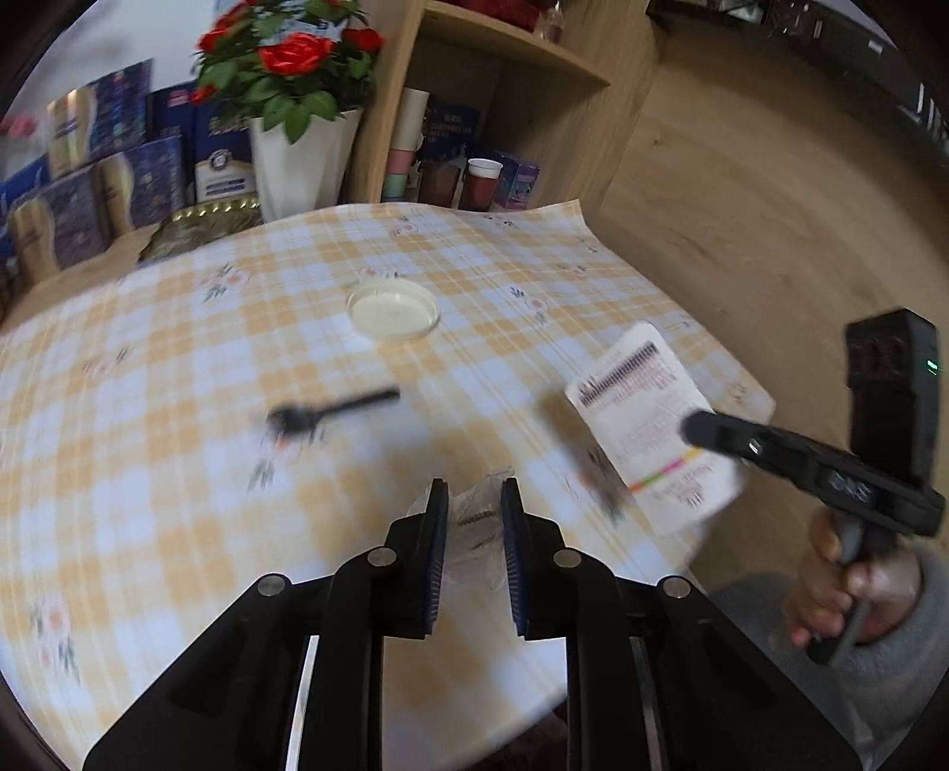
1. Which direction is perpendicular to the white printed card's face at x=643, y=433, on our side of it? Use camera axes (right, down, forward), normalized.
(-0.69, 0.12, -0.71)
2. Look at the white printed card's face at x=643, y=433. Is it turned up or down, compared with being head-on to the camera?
down
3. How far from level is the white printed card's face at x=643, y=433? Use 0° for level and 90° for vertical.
76°
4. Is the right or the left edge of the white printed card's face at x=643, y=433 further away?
left
